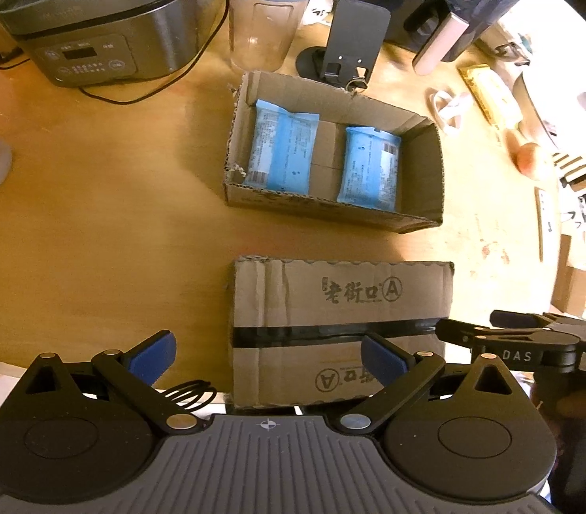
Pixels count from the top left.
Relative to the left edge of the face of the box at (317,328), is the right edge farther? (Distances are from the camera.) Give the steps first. Normal (right, down, forward): x=0.24, y=-0.03, z=-0.97
Result: yes
